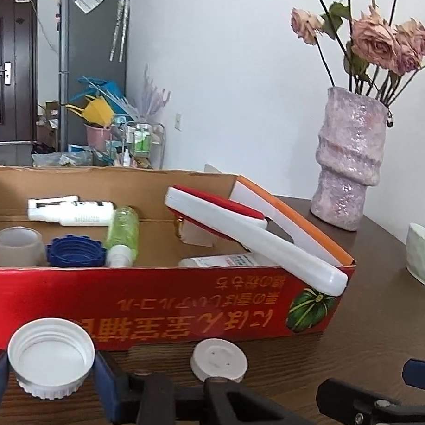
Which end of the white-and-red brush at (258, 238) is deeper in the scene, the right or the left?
left
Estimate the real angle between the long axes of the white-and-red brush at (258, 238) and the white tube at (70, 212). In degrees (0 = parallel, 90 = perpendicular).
73 deg
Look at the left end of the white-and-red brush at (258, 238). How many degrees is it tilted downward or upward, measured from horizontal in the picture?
up by 29 deg
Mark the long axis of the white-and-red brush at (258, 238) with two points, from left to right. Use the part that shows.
(166, 192) and (343, 290)
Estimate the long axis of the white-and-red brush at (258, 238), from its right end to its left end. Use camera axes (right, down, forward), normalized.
x=-0.56, y=-0.26, z=0.78
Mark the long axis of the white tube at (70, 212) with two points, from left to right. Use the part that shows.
(27, 209) and (113, 215)
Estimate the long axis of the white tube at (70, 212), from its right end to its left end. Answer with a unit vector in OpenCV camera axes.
x=-0.94, y=-0.10, z=-0.33
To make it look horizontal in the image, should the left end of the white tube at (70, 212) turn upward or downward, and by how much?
turn it down by 4 deg
